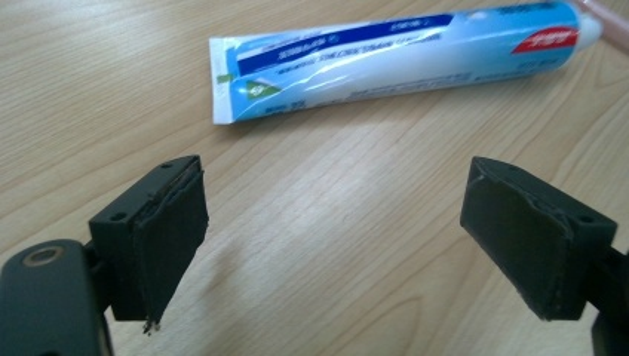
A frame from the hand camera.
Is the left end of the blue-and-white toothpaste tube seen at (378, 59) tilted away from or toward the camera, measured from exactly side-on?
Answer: toward
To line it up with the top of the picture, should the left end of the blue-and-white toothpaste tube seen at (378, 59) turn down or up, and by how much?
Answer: turn it up by 8 degrees
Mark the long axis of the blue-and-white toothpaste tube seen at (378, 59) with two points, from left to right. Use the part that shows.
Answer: (205, 85) and (601, 26)
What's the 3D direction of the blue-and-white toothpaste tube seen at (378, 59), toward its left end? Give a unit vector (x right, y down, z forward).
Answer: x=-0.98, y=0.17, z=-0.07
